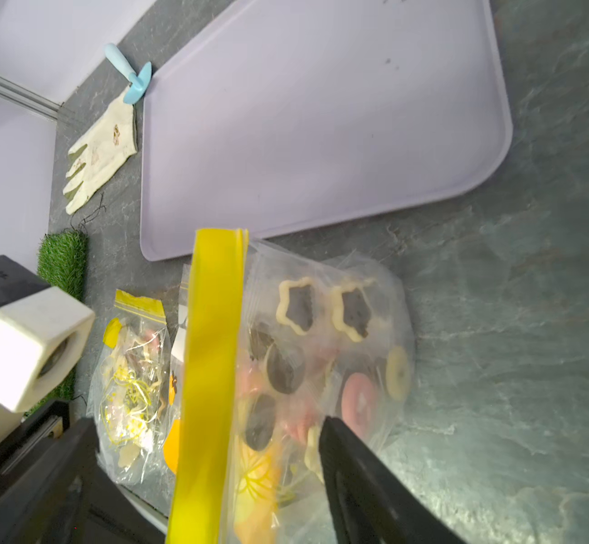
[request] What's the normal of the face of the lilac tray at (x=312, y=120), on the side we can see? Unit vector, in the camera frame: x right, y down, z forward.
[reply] (-0.45, -0.10, -0.89)
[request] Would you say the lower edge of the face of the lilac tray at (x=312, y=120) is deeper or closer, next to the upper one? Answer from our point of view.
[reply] closer
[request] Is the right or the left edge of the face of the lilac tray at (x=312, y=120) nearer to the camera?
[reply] right
